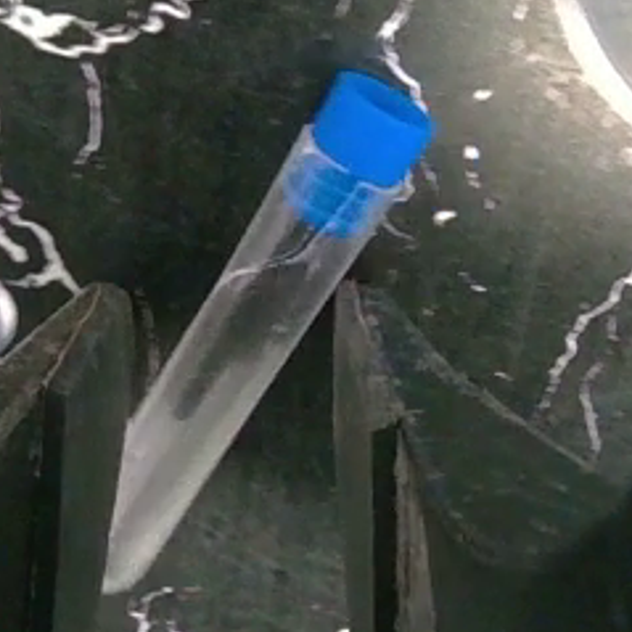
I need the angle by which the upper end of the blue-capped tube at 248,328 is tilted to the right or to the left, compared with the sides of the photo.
31 degrees right

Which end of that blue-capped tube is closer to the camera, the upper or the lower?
Upper

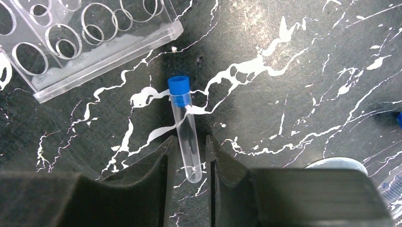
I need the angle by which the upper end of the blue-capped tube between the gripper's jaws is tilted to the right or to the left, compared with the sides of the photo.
9 degrees left

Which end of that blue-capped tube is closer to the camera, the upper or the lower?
Upper

